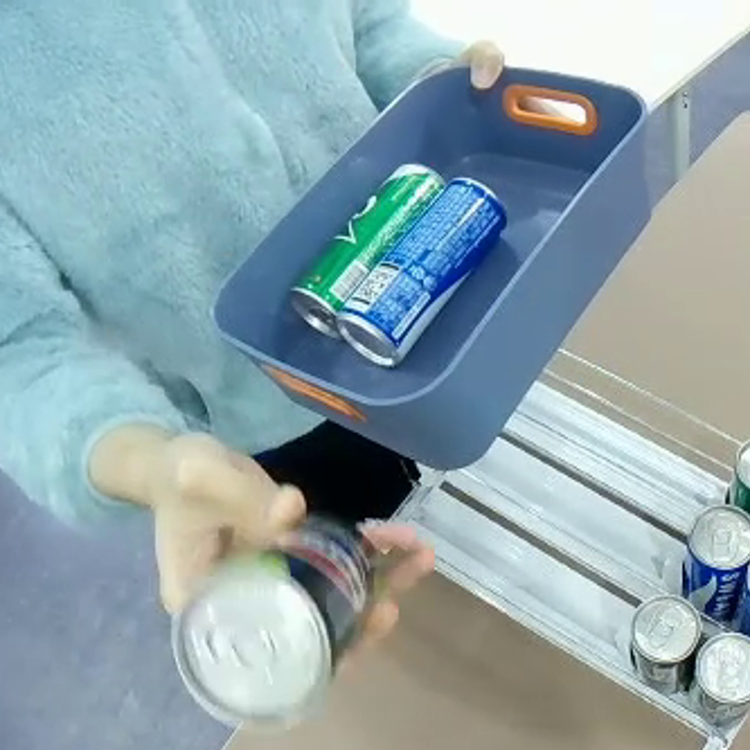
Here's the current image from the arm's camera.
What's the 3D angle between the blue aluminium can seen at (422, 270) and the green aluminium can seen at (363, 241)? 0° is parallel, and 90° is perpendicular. 2°
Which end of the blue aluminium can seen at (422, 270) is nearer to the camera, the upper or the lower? lower
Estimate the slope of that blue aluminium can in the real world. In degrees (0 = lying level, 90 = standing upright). 2°
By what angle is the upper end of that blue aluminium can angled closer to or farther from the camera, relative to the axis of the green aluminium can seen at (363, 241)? farther by 1°
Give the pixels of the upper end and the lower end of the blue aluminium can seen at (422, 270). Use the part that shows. (490, 192) and (356, 351)
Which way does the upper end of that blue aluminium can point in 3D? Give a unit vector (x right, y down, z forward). (0.59, -0.76, 0.28)
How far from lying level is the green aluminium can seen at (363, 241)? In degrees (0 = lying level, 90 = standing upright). 4°
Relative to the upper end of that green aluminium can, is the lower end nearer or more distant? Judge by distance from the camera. nearer
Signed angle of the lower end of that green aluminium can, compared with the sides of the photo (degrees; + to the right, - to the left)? -40
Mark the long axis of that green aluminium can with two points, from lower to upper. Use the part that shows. (302, 319) and (428, 166)
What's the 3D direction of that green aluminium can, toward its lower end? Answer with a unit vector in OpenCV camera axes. (-0.56, 0.78, -0.26)
